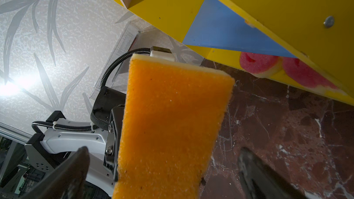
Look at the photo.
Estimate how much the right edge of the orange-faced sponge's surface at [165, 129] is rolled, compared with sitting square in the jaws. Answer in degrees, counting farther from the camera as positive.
2

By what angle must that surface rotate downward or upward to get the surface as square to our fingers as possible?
Turn it down by 14 degrees.

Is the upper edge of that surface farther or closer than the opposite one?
Closer.

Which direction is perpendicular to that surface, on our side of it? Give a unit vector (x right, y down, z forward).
x=0.13, y=0.40, z=-0.91

